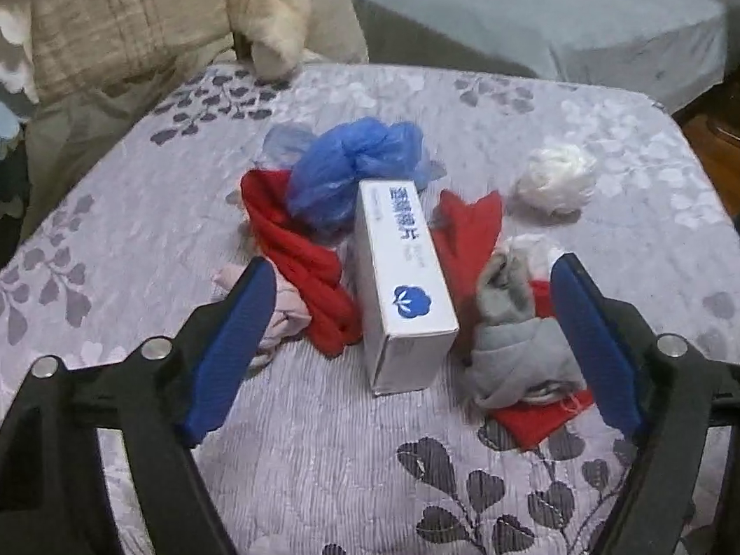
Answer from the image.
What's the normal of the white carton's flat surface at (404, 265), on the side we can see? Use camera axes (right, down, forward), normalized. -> x=0.09, y=-0.63, z=-0.77
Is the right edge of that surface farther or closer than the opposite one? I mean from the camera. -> Farther.
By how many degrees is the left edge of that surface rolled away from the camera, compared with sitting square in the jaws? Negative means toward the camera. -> -8
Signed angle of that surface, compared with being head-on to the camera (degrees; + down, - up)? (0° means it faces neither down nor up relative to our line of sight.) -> -42
